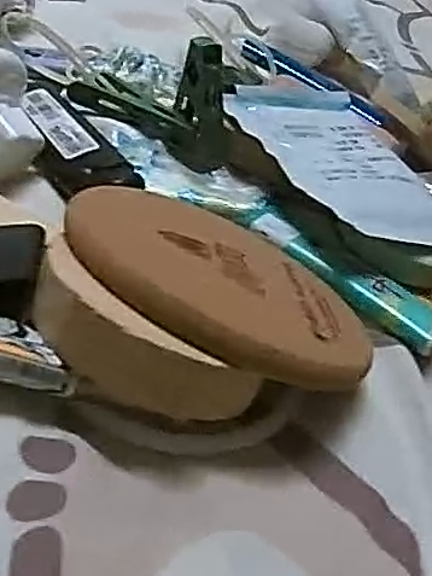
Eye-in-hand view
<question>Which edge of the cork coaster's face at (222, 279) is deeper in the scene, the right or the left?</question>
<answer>the right edge</answer>
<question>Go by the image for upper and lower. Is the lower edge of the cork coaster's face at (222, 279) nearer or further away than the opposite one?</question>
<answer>nearer</answer>
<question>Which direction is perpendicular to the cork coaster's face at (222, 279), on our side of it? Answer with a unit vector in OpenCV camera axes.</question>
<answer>x=0.44, y=-0.83, z=-0.34</answer>
